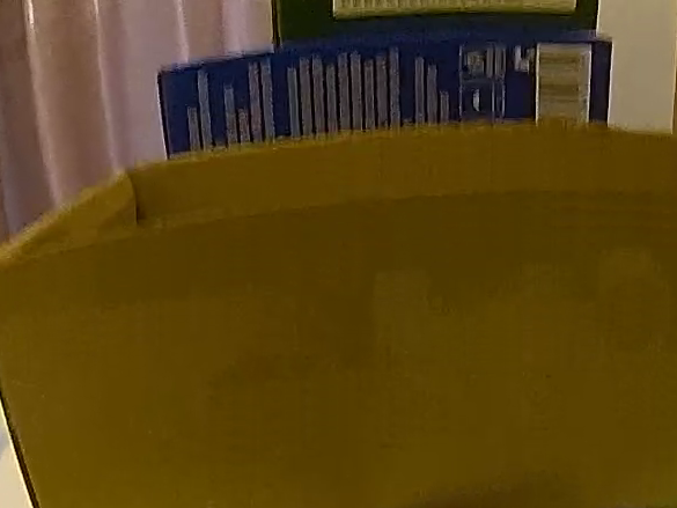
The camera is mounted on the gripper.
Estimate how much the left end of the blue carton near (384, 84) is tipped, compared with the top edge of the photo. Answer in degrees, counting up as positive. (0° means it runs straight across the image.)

-4

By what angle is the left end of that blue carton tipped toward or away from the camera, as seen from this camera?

toward the camera by 7 degrees

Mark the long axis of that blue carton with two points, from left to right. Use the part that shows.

(161, 114) and (609, 82)

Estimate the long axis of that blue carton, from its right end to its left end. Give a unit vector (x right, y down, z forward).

x=-0.99, y=0.10, z=-0.06

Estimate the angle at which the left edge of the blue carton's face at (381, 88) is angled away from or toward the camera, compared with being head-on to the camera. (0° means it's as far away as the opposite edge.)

toward the camera by 7 degrees

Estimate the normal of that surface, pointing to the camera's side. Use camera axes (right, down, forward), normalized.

x=0.08, y=0.22, z=-0.97

